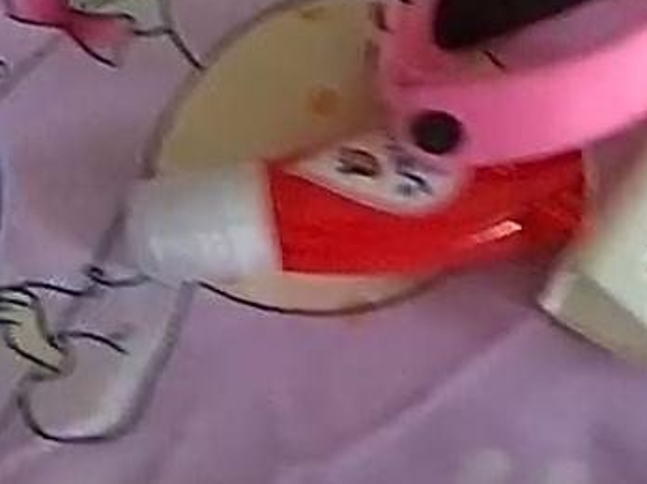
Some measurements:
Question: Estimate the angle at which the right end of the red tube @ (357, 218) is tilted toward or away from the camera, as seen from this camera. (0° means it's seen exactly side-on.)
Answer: Toward by 3 degrees

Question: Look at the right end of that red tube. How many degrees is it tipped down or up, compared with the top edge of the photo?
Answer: Up by 4 degrees

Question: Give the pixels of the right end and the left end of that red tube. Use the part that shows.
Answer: (588, 197) and (126, 228)

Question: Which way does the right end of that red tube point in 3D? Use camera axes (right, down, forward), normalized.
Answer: (0.99, -0.06, -0.08)

